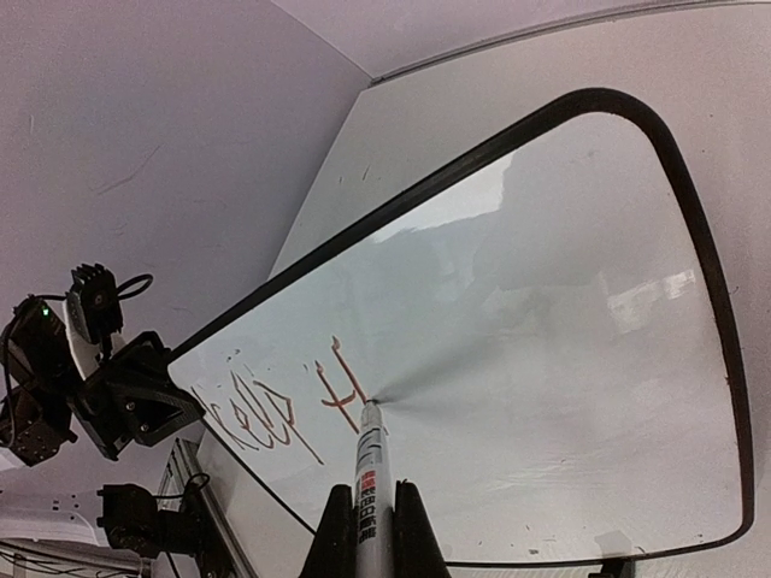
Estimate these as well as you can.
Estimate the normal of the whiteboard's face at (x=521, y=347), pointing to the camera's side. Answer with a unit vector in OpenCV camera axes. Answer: x=-0.40, y=0.49, z=-0.78
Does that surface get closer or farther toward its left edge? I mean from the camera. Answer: farther
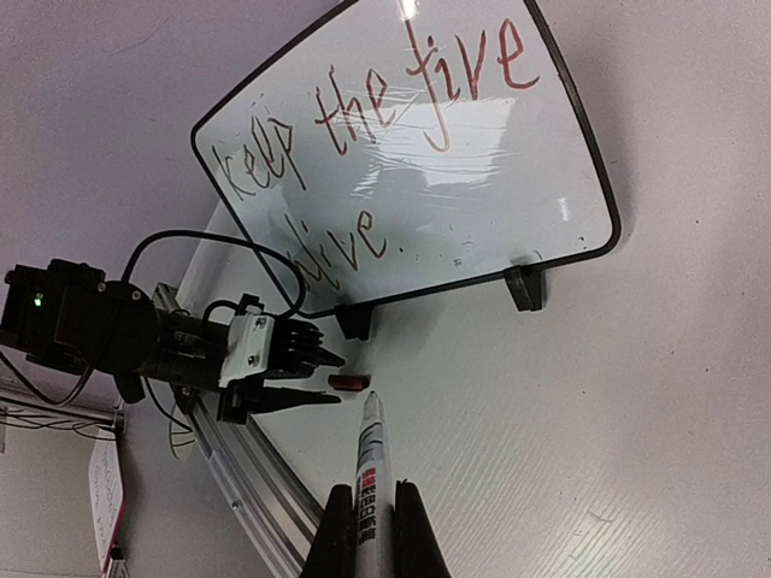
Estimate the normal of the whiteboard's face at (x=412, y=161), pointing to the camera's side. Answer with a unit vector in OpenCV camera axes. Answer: x=-0.38, y=0.60, z=-0.71
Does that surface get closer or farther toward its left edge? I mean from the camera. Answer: farther
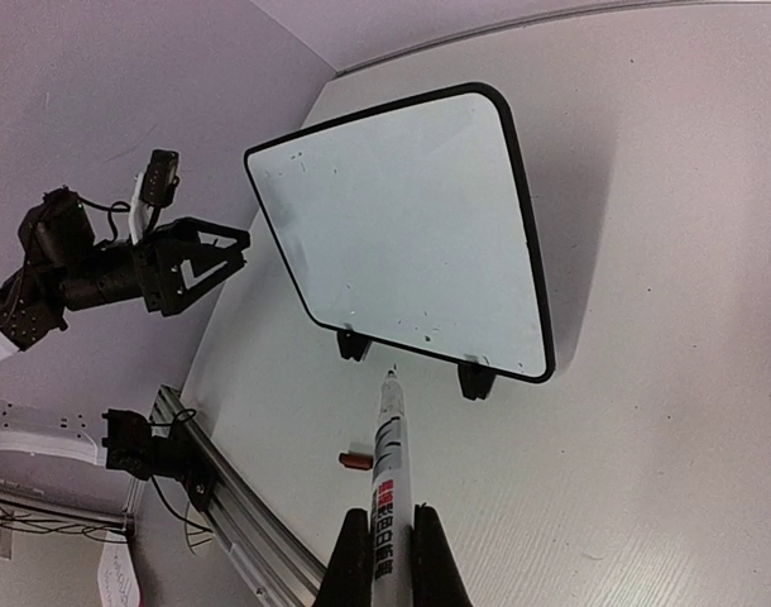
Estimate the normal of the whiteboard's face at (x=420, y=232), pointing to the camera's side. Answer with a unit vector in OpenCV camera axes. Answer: x=-0.65, y=0.52, z=-0.56
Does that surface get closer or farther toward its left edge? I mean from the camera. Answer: farther
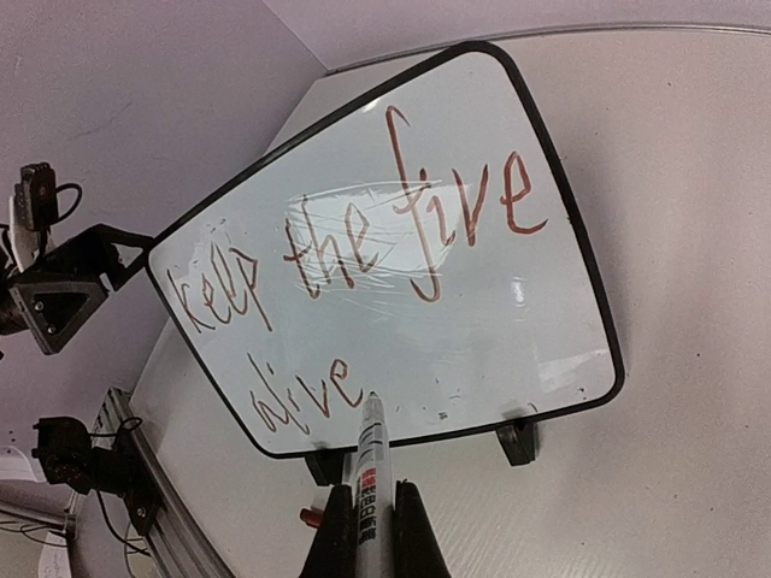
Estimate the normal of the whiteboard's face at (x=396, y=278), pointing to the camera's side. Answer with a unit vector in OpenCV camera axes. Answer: x=-0.29, y=0.44, z=-0.85
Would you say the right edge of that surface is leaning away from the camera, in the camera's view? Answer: no
